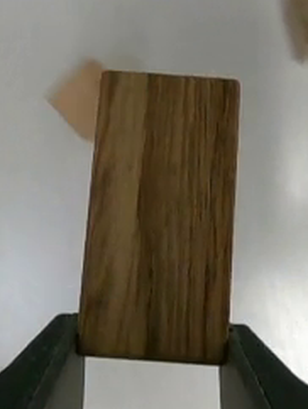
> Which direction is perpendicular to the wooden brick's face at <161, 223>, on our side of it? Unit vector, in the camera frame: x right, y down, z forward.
x=0.03, y=-0.23, z=-0.97
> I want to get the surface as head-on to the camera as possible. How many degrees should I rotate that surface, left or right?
turn it 2° left
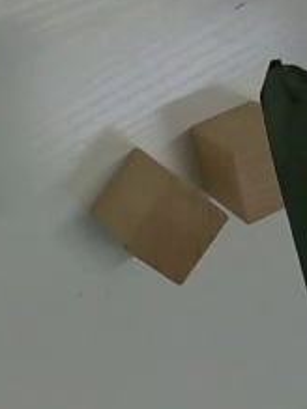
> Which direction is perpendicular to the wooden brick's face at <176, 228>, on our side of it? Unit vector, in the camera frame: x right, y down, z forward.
x=0.40, y=0.35, z=-0.85
